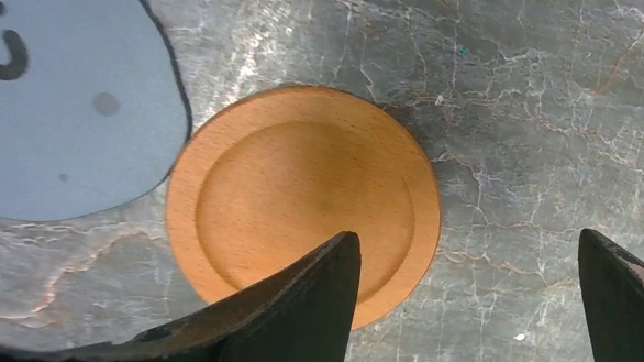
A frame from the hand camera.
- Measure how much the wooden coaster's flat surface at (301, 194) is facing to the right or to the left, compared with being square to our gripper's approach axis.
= right by 16°
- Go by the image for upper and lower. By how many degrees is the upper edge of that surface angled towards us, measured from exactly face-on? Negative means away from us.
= 17
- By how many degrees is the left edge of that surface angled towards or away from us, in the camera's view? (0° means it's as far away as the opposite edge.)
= away by 6°
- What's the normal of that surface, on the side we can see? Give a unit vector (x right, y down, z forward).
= [-0.06, 0.27, -0.96]
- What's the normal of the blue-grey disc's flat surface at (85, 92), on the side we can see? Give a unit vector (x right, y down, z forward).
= [-0.07, 0.28, -0.96]
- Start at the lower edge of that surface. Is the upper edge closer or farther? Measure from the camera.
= closer
